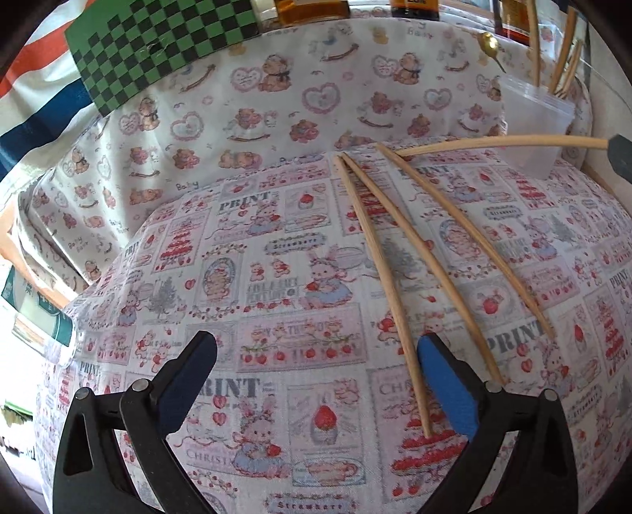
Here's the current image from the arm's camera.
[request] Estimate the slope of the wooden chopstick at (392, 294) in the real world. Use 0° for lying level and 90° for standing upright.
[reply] 1°
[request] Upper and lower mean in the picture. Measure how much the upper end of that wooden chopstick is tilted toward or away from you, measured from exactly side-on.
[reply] away by 38°
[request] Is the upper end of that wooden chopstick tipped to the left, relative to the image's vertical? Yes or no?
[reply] yes
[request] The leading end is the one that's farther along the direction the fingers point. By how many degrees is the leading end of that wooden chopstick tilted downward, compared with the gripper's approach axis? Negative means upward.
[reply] -37
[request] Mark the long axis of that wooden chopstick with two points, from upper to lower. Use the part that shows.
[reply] (336, 156) and (430, 436)
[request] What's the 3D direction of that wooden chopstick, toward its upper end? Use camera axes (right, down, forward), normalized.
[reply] [-0.14, -0.77, 0.62]
